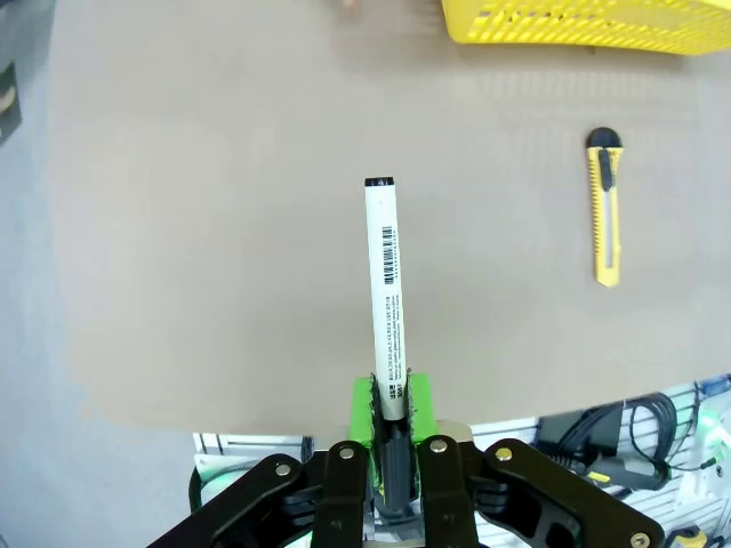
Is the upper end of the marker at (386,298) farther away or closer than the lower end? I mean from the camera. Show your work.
Ends: upper (378,177); lower (393,419)
Axis, lower to upper (right, down, forward): (-0.07, -0.98, -0.18)
Result: Closer.
